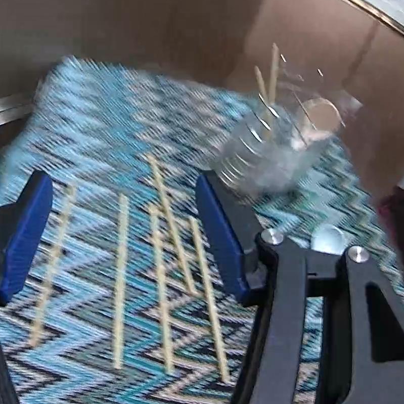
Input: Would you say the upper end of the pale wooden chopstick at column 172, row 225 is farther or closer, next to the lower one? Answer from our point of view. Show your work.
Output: Ends: upper column 150, row 153; lower column 193, row 296
Axis, lower to upper (right, down, forward): [-0.33, -0.82, 0.48]
Result: Farther
